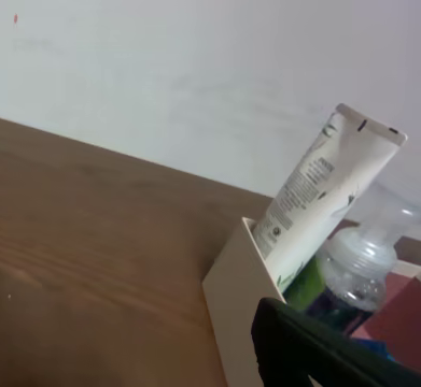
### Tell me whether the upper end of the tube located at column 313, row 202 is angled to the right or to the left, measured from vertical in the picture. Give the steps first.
Ends: upper column 374, row 113; lower column 261, row 279
Result: Right

